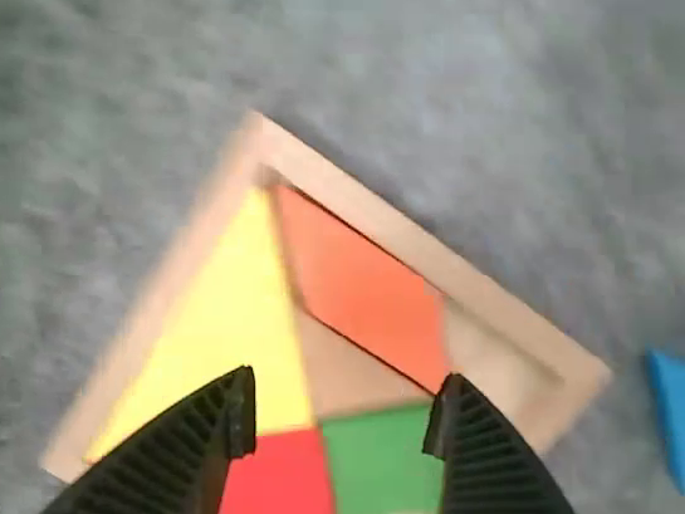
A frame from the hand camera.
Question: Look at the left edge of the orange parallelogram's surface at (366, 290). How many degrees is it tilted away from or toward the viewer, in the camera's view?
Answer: toward by 8°

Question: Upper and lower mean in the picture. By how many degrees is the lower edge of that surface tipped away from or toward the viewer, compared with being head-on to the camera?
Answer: away by 15°

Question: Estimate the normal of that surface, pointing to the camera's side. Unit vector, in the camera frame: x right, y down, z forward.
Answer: (0.09, 0.20, -0.97)

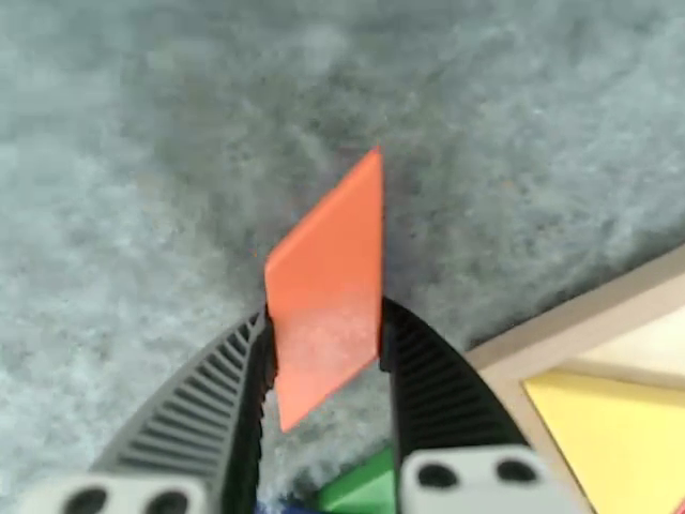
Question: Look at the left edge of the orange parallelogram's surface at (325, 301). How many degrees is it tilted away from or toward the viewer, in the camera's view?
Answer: away by 5°

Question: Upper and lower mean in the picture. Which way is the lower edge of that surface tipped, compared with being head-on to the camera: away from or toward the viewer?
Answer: away

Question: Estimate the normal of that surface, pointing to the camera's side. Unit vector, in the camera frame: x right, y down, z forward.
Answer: (-0.04, 0.44, -0.90)

